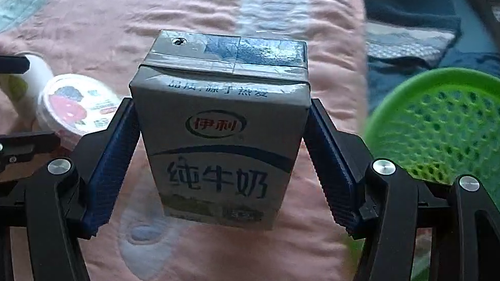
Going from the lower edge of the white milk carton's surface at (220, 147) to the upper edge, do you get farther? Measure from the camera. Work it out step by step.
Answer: Normal (right, down, forward): [-0.06, 0.73, -0.68]
Result: nope
